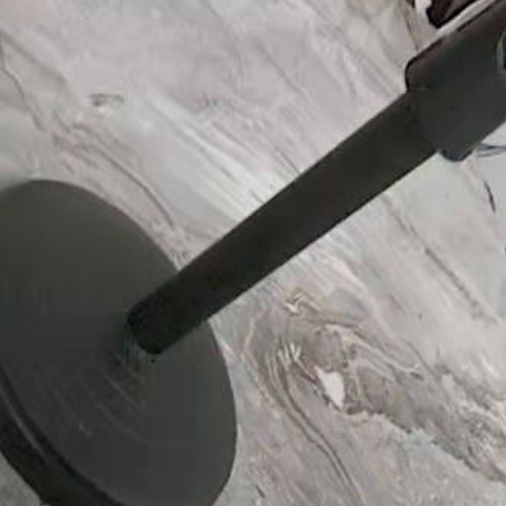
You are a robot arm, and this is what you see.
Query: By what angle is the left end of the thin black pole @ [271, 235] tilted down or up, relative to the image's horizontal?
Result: Down by 37 degrees.
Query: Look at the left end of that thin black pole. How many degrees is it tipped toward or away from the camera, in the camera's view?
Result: Away by 29 degrees.
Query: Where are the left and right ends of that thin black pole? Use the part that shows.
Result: [133, 339] and [421, 123]
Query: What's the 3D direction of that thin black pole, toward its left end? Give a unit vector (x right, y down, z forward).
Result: (-0.73, 0.47, 0.49)
